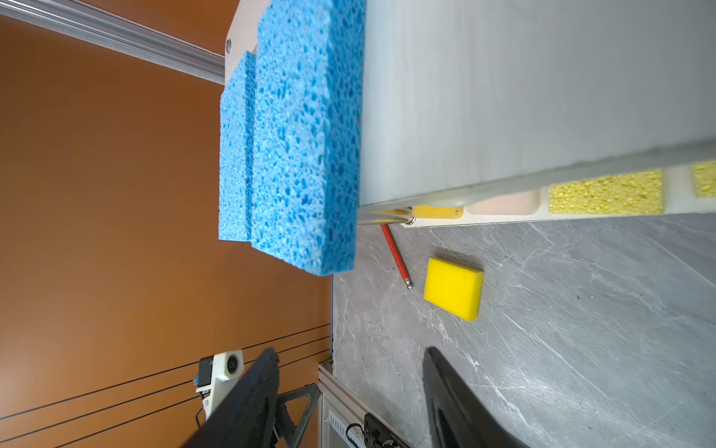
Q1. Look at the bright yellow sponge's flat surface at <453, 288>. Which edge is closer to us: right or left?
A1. Right.

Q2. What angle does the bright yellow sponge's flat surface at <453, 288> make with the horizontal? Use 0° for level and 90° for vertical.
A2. 1 deg.

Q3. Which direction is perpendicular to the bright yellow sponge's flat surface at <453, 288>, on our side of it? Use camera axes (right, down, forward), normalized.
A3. (-0.78, -0.02, -0.63)

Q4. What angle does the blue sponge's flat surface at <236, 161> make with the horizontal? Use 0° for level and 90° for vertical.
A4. 1 deg.

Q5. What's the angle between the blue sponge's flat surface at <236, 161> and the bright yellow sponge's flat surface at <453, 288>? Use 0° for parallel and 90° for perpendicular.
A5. 3 deg.

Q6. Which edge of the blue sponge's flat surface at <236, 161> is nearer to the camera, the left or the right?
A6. Right.

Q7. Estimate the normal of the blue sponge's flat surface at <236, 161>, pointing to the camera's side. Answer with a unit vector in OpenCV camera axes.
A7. (-0.75, 0.00, -0.66)

